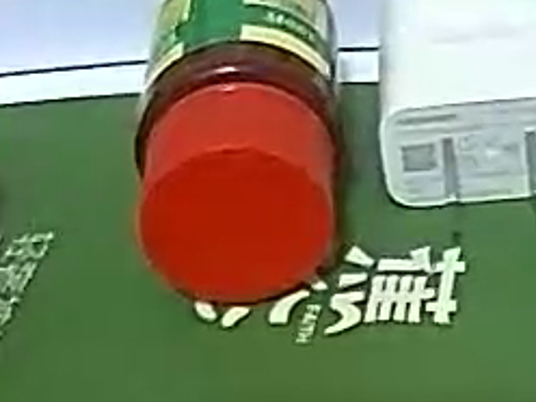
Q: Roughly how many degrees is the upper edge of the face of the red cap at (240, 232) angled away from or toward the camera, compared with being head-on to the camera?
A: 34° toward
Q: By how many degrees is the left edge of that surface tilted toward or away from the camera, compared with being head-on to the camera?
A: 3° away
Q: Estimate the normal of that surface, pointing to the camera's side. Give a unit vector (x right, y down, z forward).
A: (-0.02, 0.54, -0.84)
